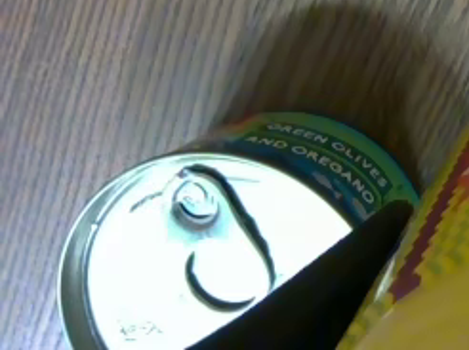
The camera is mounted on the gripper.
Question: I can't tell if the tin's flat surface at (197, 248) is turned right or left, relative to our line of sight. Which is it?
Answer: left

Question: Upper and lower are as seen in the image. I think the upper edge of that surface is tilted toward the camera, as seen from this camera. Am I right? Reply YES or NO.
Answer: YES

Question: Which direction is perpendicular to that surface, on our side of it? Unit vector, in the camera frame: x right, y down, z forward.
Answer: (-0.49, 0.43, -0.76)

